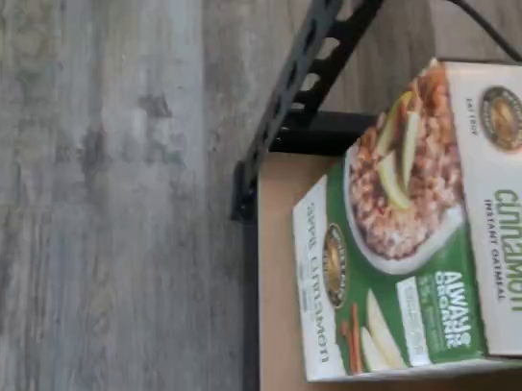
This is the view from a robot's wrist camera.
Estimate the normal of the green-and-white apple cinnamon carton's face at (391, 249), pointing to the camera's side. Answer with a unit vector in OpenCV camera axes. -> (-0.96, -0.04, -0.26)
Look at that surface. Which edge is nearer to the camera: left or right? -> Right.
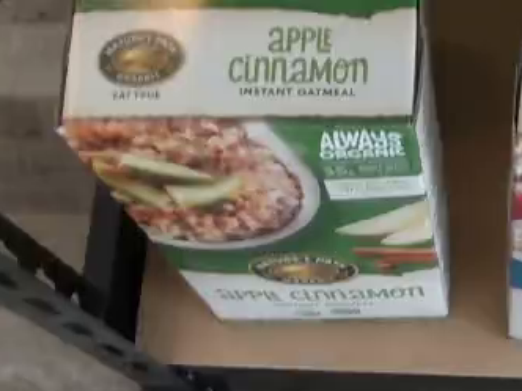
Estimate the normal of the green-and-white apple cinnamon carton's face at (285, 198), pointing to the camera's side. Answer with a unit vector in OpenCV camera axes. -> (-0.08, 0.89, -0.45)
